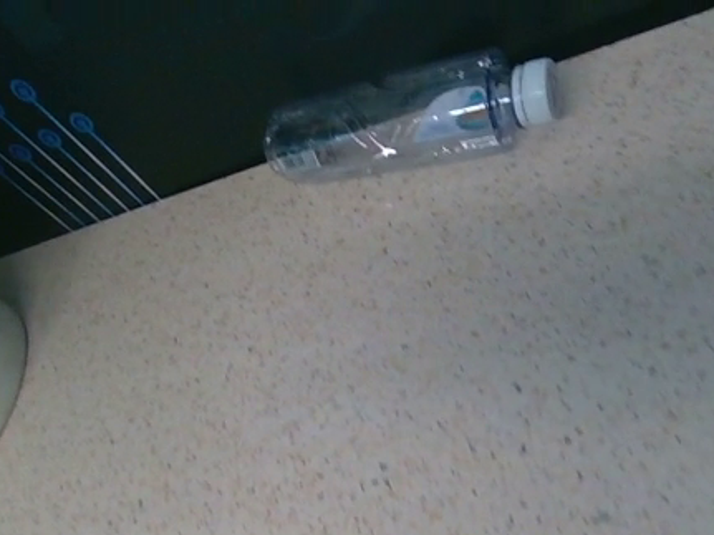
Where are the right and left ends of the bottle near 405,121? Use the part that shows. 556,90 and 265,150
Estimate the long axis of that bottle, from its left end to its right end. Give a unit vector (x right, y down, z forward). (0.89, -0.08, -0.45)
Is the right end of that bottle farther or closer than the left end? closer
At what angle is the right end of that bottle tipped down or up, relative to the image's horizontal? 12 deg up
